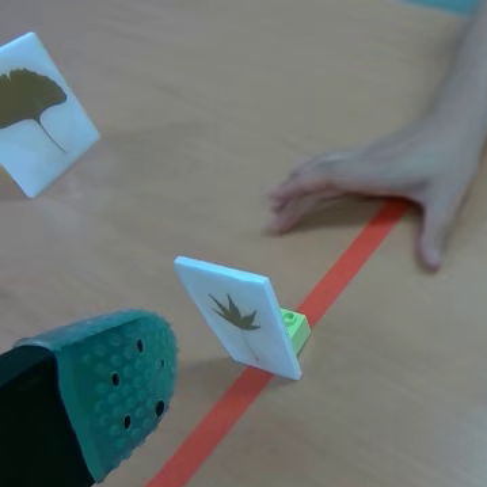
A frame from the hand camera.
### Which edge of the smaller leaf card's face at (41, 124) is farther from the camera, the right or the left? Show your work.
Normal (right, down, forward): [0.85, 0.20, -0.48]
Result: the right edge

